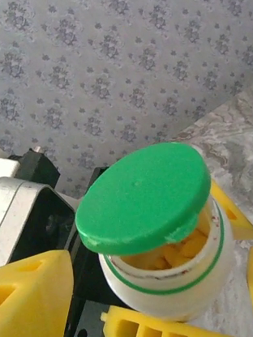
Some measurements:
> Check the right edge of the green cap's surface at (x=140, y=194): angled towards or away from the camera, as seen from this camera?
towards the camera
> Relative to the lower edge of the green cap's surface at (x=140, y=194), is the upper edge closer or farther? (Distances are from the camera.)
farther
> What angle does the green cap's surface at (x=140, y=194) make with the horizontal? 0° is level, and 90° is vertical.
2°
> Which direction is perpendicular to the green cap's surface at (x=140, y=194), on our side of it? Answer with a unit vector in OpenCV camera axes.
(-0.43, -0.68, -0.59)
